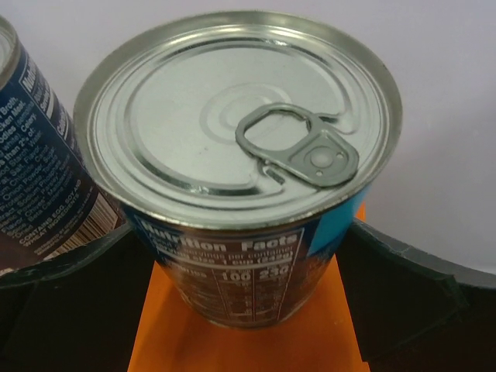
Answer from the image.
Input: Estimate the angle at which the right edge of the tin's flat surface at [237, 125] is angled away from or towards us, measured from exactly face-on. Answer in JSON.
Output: {"direction": "towards", "degrees": 3}
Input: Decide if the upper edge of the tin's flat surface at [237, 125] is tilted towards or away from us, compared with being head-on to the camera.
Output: Away.
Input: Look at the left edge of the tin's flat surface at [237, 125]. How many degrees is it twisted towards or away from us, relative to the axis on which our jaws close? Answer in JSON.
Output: {"direction": "away", "degrees": 1}
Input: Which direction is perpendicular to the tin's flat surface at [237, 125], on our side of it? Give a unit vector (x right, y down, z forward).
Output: [-0.01, -0.51, -0.86]
